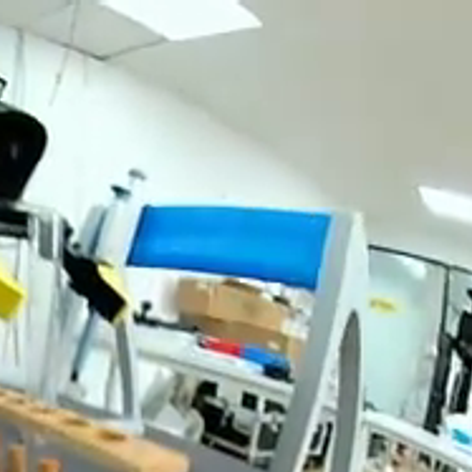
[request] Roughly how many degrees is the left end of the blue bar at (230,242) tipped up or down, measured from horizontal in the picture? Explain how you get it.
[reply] Ends: left (127,236); right (331,257)
Result: 6° up
